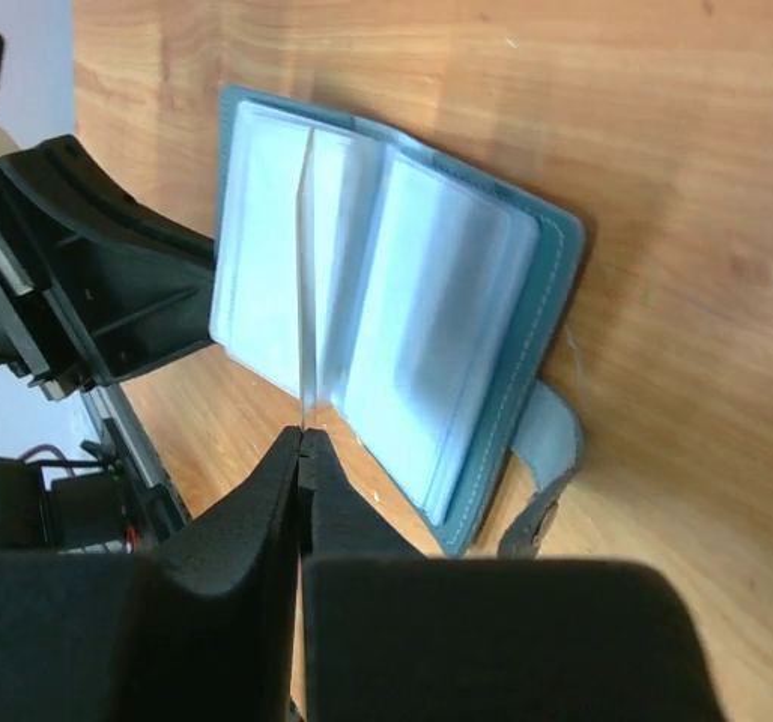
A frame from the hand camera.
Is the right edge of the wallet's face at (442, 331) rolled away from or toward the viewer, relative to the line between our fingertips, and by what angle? 57° toward the viewer
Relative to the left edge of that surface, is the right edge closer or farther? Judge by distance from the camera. closer
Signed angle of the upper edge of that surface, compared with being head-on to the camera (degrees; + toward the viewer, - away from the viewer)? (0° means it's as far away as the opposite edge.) 6
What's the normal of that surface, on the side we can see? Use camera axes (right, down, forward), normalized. [-0.79, 0.09, -0.60]
